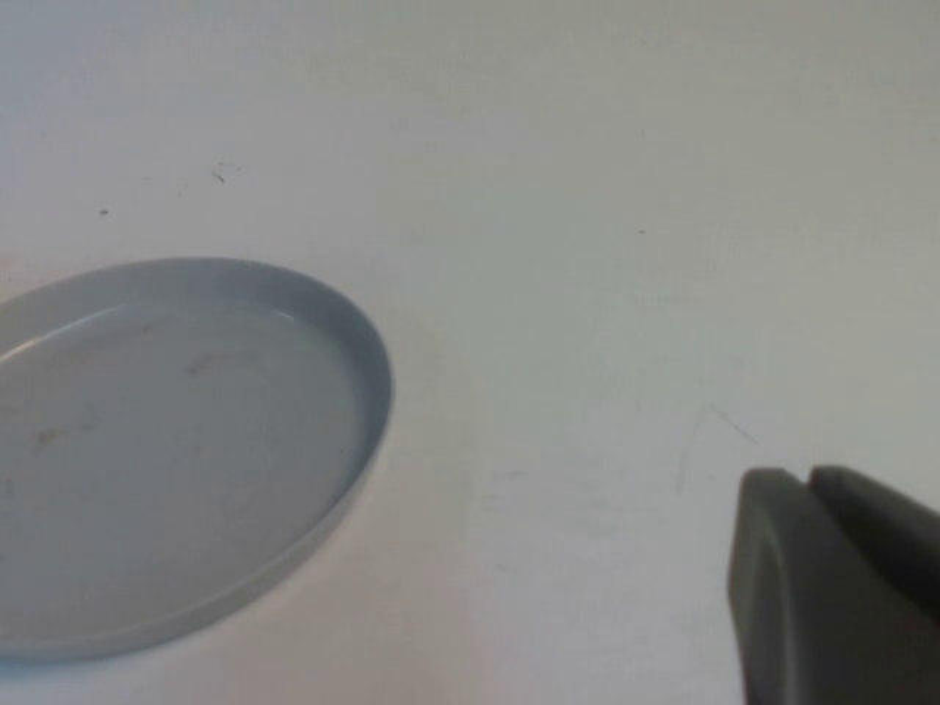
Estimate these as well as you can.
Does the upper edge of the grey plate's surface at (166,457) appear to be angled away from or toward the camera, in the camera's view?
away
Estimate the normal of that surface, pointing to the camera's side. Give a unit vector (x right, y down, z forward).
x=-0.04, y=-0.76, z=-0.65
